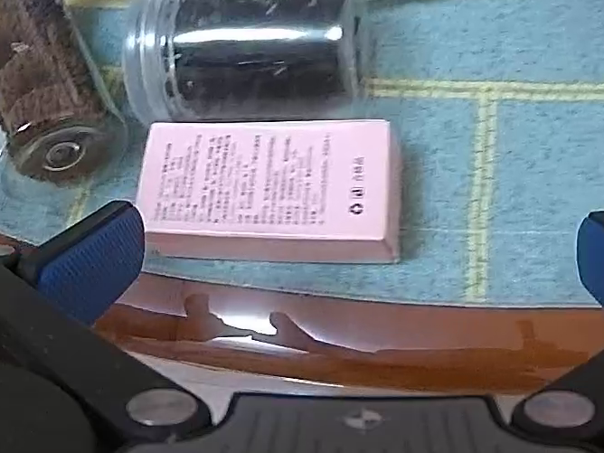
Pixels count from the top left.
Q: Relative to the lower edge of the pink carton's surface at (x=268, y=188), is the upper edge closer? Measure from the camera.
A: no
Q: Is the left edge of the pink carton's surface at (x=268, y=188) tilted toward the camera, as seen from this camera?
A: no
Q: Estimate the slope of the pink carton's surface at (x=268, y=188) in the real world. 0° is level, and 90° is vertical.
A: 1 degree
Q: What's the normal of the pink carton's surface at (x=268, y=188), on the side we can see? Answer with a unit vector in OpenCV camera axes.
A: x=-0.20, y=-0.30, z=-0.94
